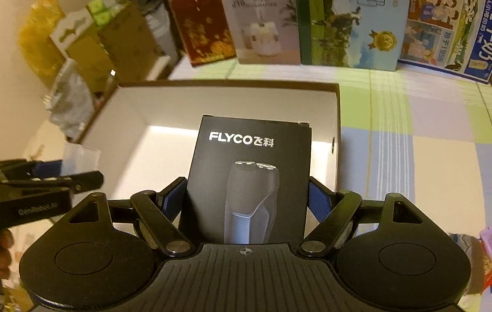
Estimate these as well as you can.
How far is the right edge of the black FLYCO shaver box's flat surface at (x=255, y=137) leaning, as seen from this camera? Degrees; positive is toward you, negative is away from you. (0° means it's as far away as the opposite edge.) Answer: 4
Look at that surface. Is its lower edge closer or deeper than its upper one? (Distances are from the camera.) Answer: closer
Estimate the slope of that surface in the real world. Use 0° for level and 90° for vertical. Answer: 16°
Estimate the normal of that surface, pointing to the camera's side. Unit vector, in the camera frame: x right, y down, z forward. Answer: (-0.10, -0.27, -0.96)
